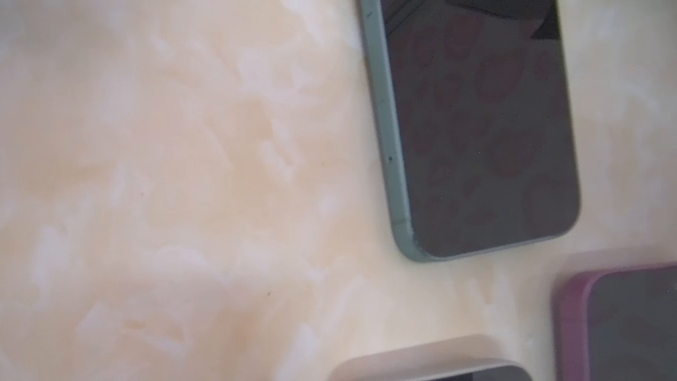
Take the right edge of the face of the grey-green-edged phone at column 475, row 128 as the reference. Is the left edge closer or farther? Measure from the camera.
closer
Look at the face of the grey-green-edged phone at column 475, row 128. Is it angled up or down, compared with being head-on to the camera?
up
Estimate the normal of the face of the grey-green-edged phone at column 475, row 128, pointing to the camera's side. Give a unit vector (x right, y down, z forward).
(0.52, -0.22, -0.83)
